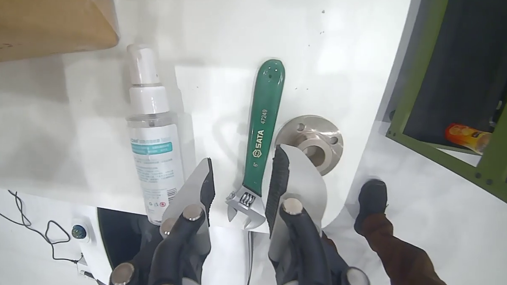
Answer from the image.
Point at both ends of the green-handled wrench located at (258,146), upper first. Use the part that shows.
(274,59) and (243,227)
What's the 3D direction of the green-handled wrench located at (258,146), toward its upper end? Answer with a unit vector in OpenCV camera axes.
[0.16, -0.94, -0.31]
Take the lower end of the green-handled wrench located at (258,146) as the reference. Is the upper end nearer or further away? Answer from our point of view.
Nearer
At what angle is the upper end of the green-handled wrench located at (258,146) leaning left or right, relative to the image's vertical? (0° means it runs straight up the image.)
Right by 10 deg
